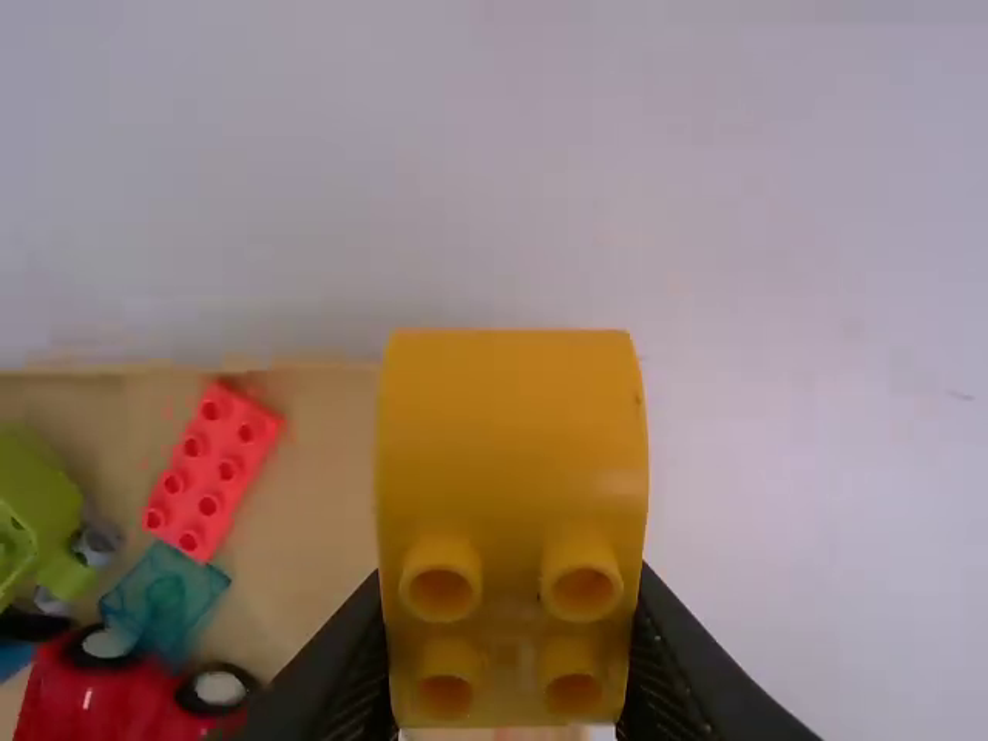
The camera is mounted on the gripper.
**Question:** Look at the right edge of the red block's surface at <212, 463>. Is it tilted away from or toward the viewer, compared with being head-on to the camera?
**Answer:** Toward the viewer.

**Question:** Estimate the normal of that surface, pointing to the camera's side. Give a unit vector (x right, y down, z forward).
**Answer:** x=-0.27, y=0.00, z=-0.96

